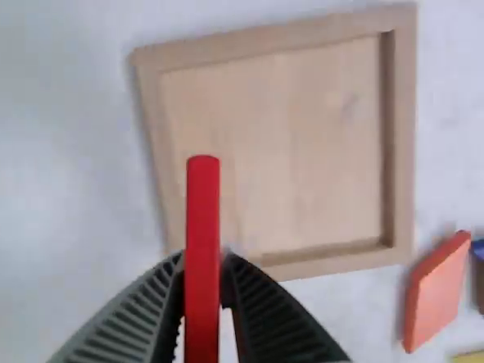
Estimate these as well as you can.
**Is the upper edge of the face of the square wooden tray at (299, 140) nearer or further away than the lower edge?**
Nearer

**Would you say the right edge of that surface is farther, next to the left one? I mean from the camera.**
Yes

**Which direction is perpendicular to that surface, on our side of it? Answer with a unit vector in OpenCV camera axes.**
(0.09, 0.30, -0.95)

